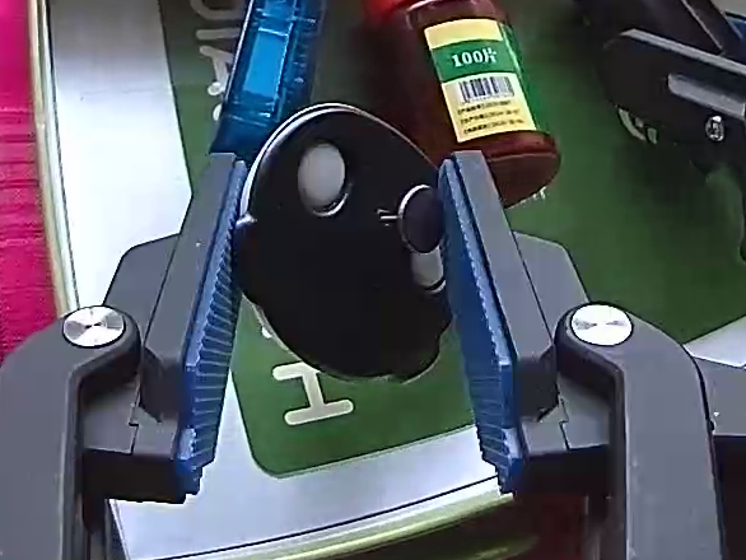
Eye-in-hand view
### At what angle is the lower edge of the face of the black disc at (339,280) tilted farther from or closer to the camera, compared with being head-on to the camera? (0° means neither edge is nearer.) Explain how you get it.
Normal (right, down, forward): (0.31, 0.15, -0.94)
Result: Farther by 9°

